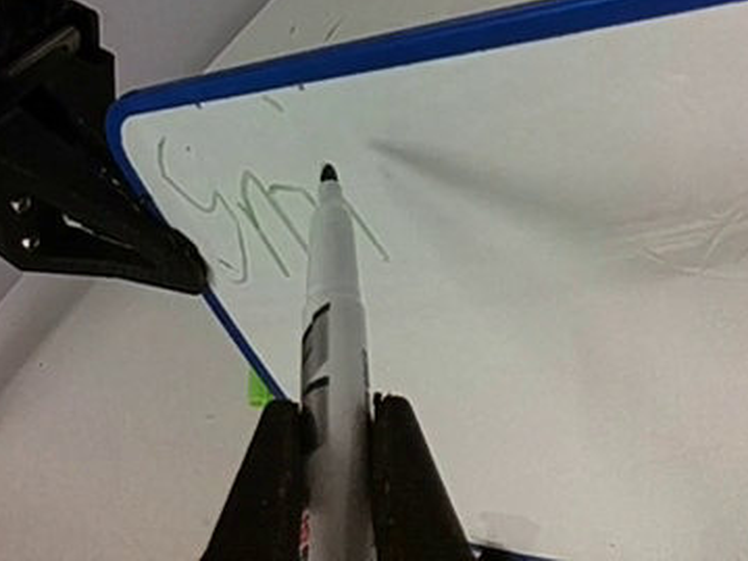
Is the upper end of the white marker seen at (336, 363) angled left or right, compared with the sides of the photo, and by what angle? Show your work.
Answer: Ends: upper (331, 165); lower (343, 560)
Result: left by 2°
